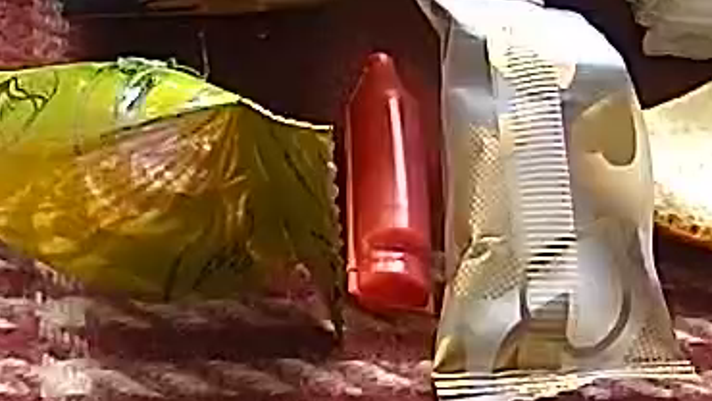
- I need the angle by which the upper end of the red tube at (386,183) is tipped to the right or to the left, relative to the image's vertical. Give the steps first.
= Ends: upper (376,50); lower (394,317)
Result: 4° to the left
